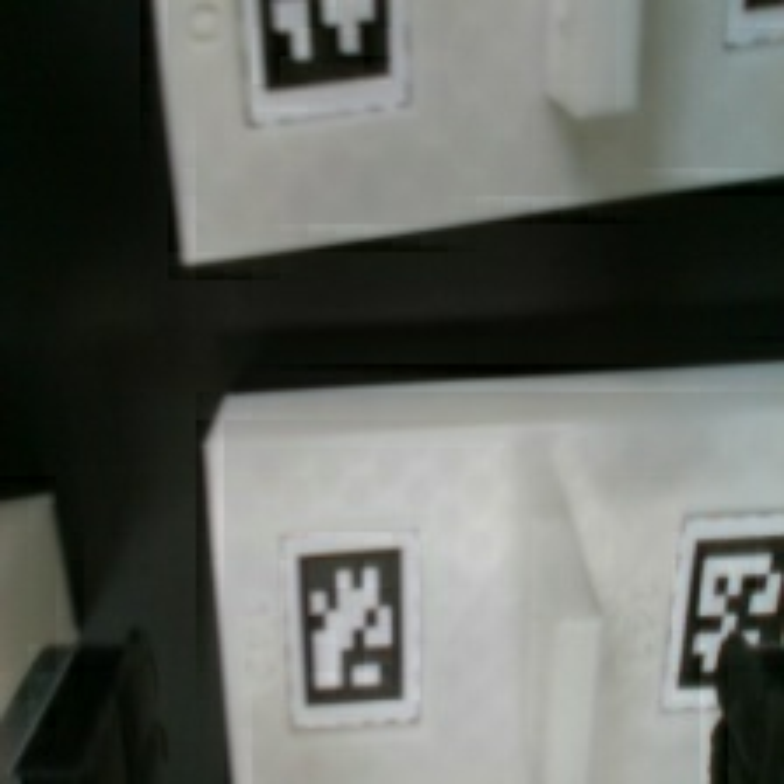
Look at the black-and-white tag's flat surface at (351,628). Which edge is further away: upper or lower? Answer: Lower.
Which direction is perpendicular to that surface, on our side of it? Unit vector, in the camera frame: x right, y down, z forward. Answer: (0.00, 0.37, -0.93)
